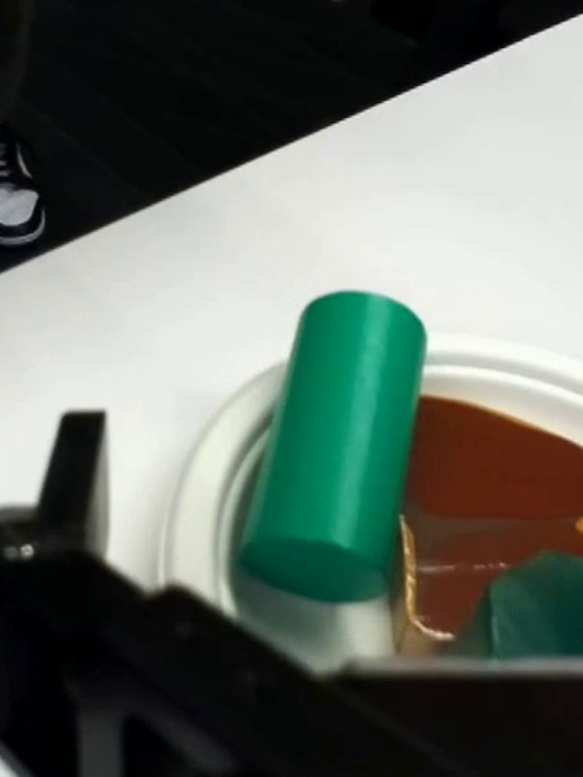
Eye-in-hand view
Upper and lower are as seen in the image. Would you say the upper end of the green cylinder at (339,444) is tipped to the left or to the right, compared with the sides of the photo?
To the right.
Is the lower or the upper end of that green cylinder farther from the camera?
The upper end.
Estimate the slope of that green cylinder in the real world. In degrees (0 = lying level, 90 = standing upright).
17 degrees.
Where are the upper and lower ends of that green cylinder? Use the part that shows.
(364,293) and (314,599)
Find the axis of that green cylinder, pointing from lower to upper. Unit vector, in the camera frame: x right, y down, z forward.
[0.17, -0.86, 0.49]
